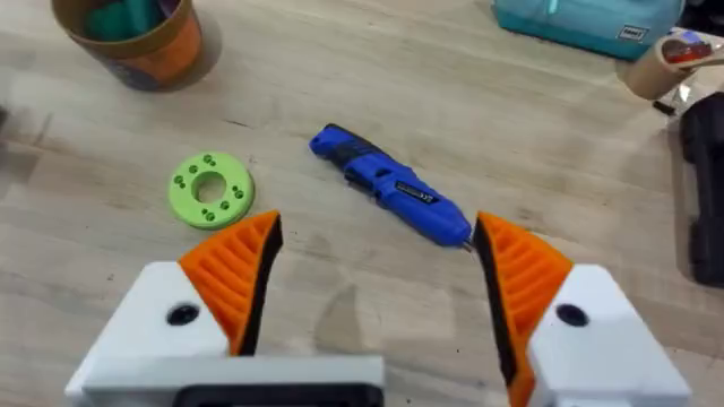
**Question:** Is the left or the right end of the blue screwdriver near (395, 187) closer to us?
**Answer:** right

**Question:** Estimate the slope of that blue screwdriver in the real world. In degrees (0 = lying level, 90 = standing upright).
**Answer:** 2 deg

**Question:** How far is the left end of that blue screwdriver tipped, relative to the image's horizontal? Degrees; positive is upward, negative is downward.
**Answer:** 37

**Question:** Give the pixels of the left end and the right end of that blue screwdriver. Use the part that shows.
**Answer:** (318, 129) and (473, 247)

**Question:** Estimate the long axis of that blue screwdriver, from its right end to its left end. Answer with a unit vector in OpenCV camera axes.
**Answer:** x=-0.77, y=-0.61, z=0.19

